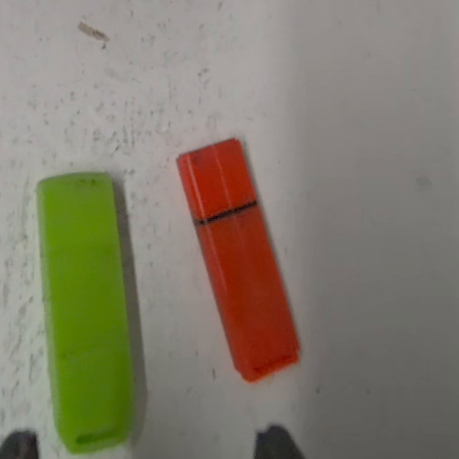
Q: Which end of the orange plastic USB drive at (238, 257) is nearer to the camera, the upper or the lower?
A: upper
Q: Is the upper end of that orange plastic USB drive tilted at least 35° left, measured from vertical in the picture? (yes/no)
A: no
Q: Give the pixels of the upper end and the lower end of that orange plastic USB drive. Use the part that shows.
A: (208, 145) and (271, 378)
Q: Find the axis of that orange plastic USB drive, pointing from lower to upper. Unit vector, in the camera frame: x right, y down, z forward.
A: (-0.27, -0.95, -0.12)
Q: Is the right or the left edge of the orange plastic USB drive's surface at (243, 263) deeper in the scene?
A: right
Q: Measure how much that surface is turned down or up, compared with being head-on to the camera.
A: down by 3°
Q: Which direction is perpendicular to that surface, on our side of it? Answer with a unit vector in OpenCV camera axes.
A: (0.38, 0.01, -0.93)
